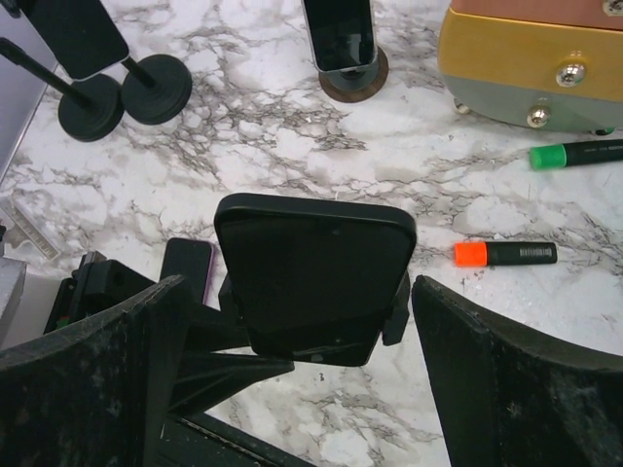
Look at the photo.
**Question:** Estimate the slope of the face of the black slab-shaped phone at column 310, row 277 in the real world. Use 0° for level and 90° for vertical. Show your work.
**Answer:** Normal (right, down, forward): x=-0.07, y=0.74, z=-0.67
Up: x=-0.21, y=-0.21, z=-0.95
Result: 60°.

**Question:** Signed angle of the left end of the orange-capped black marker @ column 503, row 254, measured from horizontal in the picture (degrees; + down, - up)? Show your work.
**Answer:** Ends: left column 454, row 254; right column 557, row 253
Result: 0

